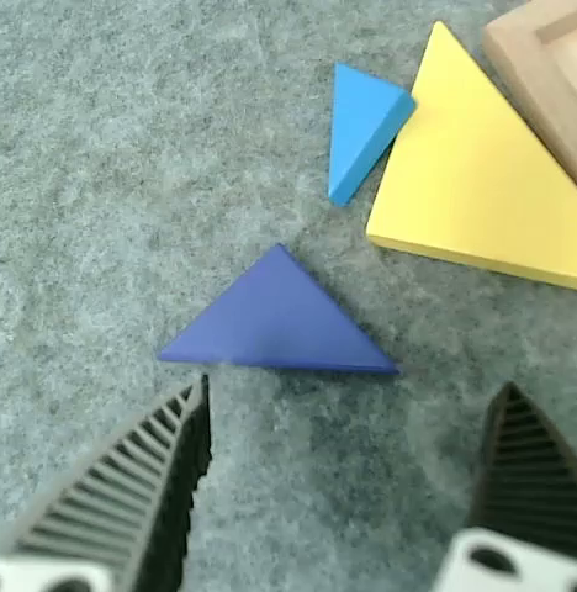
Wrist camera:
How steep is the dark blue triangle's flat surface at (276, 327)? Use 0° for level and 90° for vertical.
3 degrees
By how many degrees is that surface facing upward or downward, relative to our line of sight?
10 degrees upward
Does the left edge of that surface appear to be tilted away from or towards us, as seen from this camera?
away from us
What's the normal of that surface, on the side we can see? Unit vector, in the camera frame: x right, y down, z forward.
(-0.28, -0.23, -0.93)
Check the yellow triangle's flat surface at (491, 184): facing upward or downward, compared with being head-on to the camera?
upward
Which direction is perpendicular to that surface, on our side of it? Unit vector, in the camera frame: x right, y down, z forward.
(-0.26, -0.25, -0.93)
